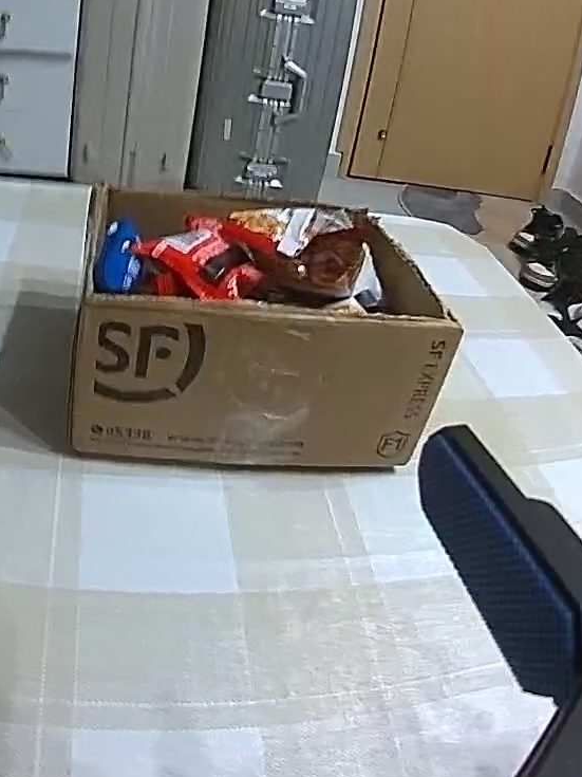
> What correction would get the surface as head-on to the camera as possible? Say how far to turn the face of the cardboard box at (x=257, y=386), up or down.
Turn it up by 40 deg
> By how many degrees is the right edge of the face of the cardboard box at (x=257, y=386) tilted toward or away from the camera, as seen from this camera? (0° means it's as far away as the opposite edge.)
Away by 11 deg
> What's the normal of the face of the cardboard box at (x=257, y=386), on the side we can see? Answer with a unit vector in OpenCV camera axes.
(0.19, 0.63, -0.75)
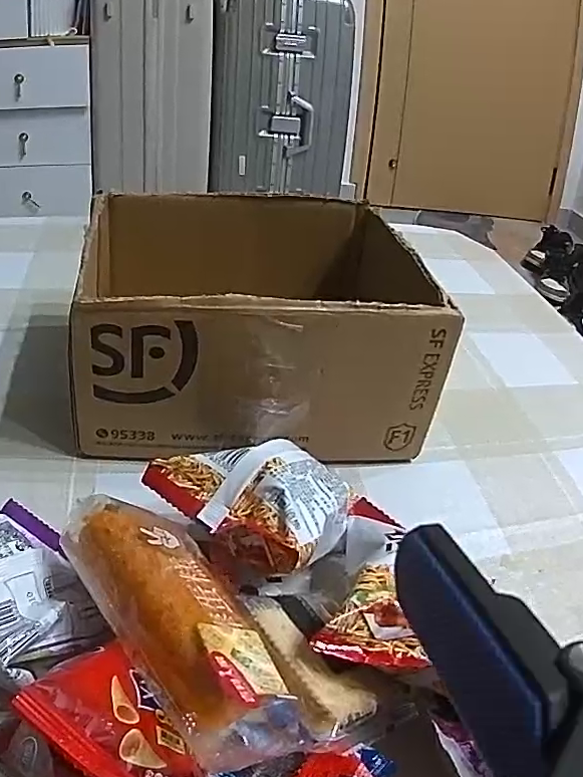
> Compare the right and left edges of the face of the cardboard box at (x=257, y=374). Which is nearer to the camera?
Left
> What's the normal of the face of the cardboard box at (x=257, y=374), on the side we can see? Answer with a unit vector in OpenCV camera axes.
(0.18, 0.59, -0.79)
